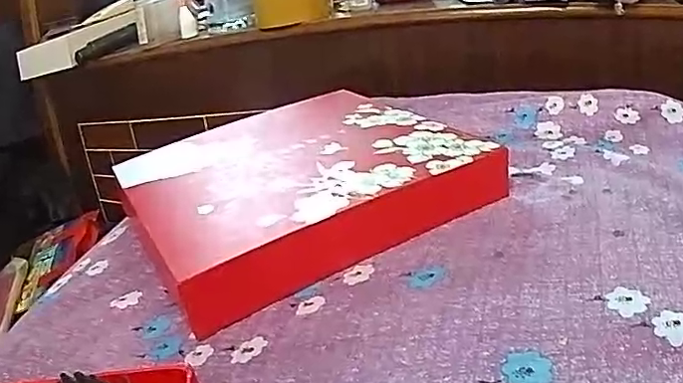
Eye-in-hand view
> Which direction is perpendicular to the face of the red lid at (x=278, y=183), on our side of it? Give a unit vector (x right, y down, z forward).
[-0.14, -0.90, -0.41]
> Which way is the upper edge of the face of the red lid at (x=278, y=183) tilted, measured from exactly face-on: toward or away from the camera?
away
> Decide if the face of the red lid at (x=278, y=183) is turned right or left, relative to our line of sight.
left
